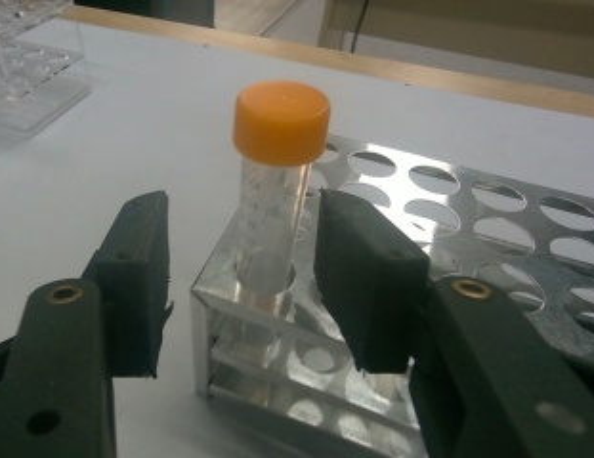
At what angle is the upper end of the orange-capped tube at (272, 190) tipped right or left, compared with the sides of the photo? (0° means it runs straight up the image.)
7° right

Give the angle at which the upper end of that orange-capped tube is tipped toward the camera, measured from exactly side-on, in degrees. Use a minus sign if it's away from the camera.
43

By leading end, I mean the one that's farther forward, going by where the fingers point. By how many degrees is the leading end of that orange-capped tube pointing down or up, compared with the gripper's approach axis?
63° down

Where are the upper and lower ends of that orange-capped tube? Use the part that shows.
(285, 81) and (259, 294)

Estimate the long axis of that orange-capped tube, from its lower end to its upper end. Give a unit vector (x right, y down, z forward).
(0.13, -0.70, -0.70)

